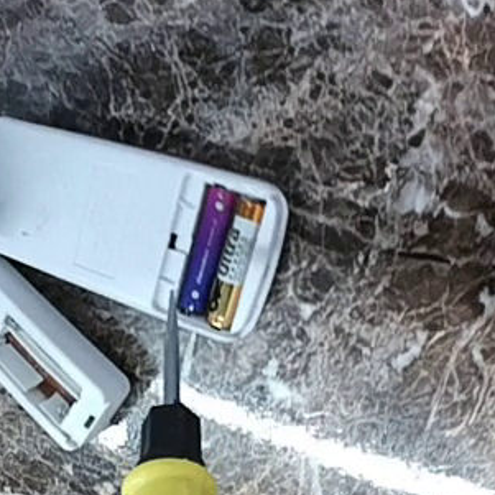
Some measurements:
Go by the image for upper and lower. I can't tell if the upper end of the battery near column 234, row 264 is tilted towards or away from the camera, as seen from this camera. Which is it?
Towards the camera

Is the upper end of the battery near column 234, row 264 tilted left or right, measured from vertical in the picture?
Right

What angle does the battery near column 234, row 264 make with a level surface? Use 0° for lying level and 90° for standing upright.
2°

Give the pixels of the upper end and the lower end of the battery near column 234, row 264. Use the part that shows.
column 251, row 199 and column 216, row 328

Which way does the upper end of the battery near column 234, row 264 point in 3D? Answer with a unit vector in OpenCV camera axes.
x=0.26, y=-0.96, z=-0.11

